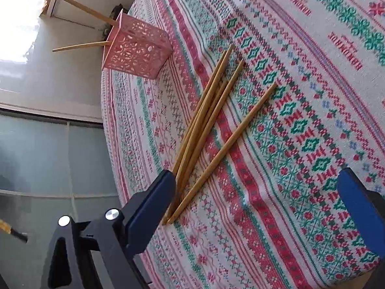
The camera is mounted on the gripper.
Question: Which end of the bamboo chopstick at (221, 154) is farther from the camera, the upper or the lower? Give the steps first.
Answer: Ends: upper (275, 83); lower (168, 224)
Axis, lower to upper (right, down, forward): (0.46, -0.70, -0.54)
Result: Lower

